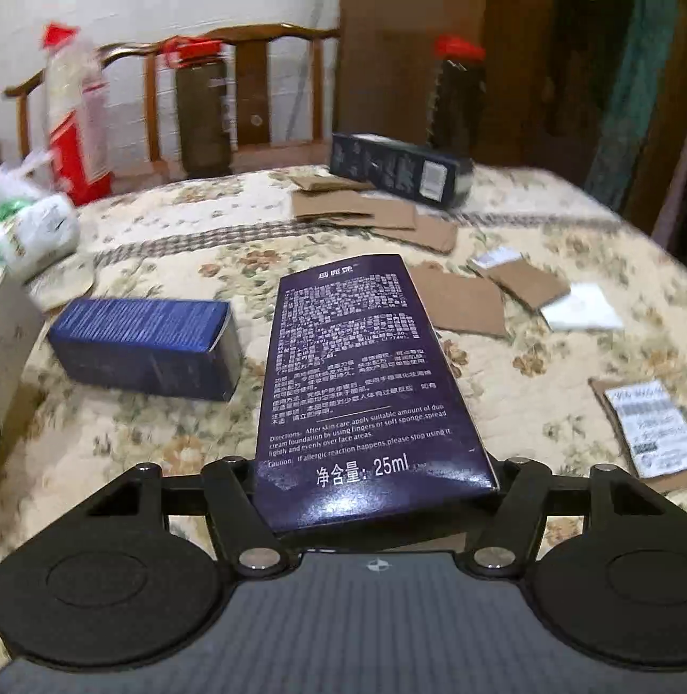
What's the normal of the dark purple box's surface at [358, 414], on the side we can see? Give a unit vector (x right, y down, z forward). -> (-0.22, -0.70, -0.67)
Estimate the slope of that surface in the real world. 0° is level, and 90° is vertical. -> 13°.
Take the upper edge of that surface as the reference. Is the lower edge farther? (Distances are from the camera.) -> No.
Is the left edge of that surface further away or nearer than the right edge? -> Further away.
